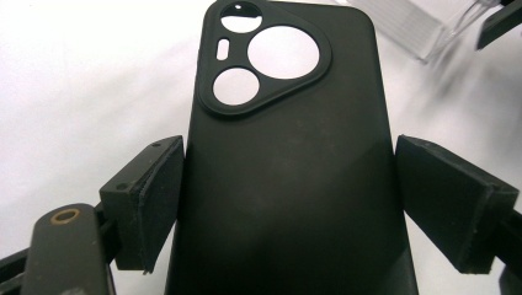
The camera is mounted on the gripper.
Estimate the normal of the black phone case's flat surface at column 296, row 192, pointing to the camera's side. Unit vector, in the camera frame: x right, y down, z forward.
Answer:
x=0.00, y=-0.32, z=-0.95
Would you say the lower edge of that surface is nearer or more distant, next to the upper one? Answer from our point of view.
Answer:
Nearer.
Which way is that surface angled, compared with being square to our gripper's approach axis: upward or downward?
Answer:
Up.
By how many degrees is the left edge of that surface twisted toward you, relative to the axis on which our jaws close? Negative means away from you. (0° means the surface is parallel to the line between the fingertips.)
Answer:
0
